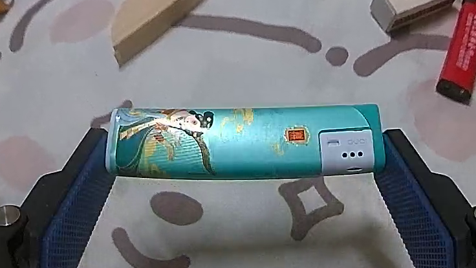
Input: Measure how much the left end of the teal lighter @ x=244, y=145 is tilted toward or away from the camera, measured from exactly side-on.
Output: Away by 1°
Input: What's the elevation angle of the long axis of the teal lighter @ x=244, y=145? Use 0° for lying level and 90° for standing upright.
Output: 4°
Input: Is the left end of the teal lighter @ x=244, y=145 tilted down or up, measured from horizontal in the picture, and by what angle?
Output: Down by 1°
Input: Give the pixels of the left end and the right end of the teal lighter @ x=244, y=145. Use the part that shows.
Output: x=106, y=142 and x=383, y=137
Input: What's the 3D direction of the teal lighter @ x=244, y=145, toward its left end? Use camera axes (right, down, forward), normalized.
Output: (-1.00, 0.02, 0.03)
